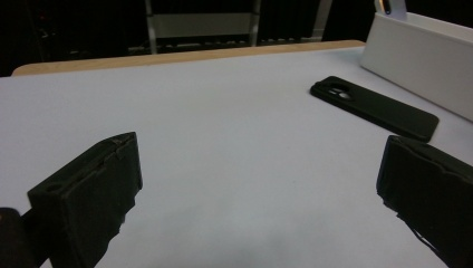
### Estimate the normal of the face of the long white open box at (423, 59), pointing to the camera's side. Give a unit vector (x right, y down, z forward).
(-0.89, 0.27, -0.38)

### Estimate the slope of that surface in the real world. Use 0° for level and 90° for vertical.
87 degrees

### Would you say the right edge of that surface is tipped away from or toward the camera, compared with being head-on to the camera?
toward the camera

